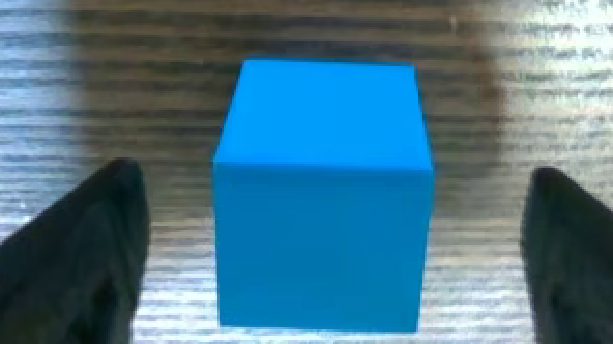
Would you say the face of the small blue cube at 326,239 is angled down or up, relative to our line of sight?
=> Down
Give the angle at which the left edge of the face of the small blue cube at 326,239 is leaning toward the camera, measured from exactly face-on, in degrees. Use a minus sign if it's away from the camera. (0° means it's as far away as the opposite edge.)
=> -2
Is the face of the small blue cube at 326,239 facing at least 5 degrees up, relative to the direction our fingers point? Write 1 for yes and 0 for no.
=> 1
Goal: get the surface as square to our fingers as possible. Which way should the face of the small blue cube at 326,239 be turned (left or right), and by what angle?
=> Turn it left by 4 degrees
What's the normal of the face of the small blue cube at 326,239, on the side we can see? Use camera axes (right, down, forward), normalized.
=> x=-0.05, y=0.54, z=-0.84
